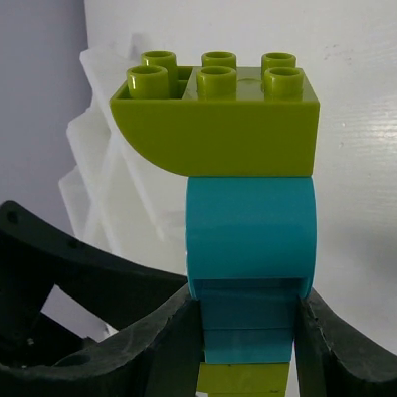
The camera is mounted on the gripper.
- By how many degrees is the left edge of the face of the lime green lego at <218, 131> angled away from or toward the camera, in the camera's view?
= 1° away
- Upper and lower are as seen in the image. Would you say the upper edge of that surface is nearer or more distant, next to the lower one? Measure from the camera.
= nearer
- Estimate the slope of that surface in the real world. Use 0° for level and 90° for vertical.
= 59°
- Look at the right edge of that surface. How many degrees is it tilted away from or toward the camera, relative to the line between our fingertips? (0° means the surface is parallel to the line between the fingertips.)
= 5° away
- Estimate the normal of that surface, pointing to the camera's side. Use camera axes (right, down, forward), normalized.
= [-0.06, 0.56, -0.83]
